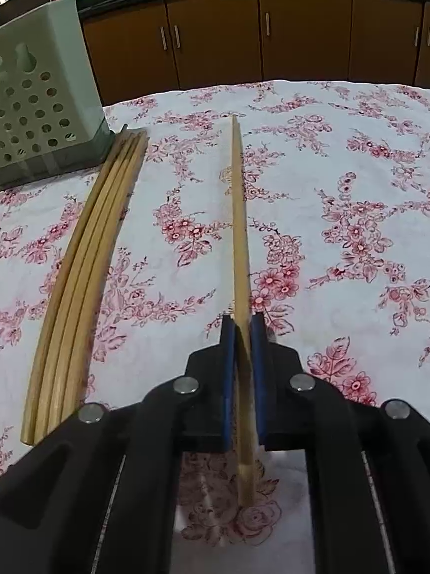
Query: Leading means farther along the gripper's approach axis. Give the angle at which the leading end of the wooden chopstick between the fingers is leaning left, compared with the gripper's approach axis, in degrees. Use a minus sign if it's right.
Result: 2
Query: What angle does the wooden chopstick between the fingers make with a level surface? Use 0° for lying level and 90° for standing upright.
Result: 1°.
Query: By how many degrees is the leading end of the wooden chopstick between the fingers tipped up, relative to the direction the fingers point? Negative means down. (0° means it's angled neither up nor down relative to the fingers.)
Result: 34
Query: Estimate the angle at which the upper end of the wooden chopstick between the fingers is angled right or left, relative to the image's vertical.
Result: 2° left.
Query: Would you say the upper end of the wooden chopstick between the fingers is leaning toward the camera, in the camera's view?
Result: No.
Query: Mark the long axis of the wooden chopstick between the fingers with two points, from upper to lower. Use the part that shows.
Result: [235, 115] and [248, 506]
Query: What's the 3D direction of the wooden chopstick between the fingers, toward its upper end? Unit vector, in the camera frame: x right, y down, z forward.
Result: (0.03, -0.83, 0.56)
